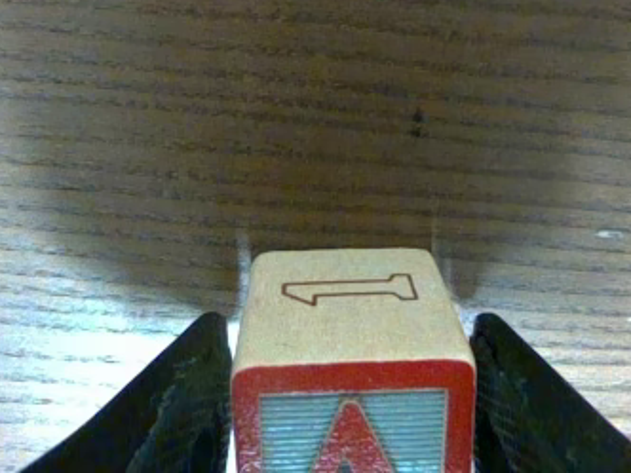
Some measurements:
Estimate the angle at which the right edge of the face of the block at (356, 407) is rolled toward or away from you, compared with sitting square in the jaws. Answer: 2 deg away from me
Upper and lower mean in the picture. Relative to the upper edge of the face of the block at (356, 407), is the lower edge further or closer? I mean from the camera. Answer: further
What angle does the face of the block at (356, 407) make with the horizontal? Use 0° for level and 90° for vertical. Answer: 2 deg
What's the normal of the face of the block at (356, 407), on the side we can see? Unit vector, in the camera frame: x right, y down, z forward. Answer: (-0.01, 0.39, -0.92)
